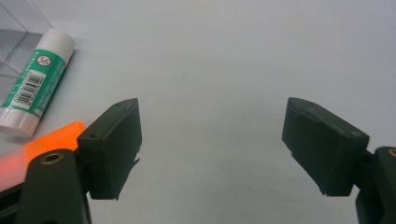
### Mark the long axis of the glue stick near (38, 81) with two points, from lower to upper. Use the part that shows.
(11, 134) and (63, 32)

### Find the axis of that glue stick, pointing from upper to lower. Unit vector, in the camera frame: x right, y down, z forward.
[-0.06, 0.89, -0.45]

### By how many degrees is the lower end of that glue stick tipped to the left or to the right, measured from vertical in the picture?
27 deg left

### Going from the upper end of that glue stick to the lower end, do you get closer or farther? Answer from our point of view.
closer

